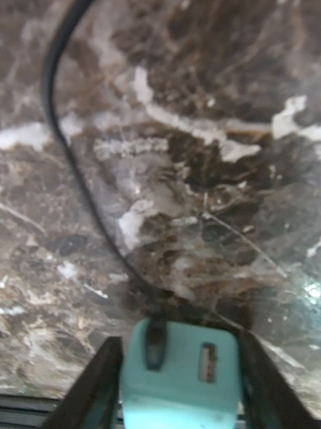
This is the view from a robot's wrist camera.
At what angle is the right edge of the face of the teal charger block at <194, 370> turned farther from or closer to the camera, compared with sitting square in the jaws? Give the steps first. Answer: Normal (right, down, forward): (0.02, -0.71, -0.71)
Line between the fingertips: (1.00, 0.01, -0.08)
Result: farther by 4°
